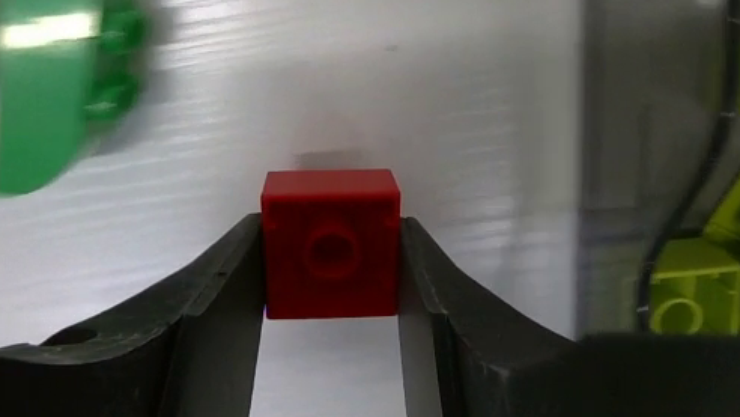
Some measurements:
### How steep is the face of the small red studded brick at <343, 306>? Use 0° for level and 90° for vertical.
1 degree.

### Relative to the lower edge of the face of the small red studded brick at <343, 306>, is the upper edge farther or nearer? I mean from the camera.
Nearer.

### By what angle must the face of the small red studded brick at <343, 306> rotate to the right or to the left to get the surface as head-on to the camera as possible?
Turn it 3 degrees left.

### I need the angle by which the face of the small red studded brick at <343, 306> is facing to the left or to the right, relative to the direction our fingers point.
5 degrees right.

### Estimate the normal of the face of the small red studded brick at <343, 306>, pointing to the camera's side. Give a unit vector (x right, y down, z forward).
(0.08, 0.33, -0.94)

